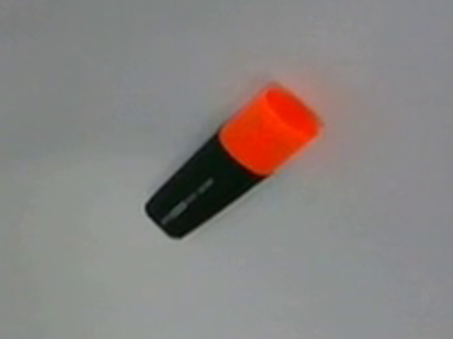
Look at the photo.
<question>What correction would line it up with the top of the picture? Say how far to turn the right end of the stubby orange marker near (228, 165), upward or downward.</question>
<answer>turn it down by 39°</answer>
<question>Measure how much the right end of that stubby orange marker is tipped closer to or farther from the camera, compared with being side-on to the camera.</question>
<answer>closer by 45°</answer>
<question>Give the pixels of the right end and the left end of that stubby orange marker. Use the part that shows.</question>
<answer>(304, 103) and (157, 224)</answer>
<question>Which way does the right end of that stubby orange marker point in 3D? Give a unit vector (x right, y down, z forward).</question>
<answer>(0.53, -0.48, -0.70)</answer>
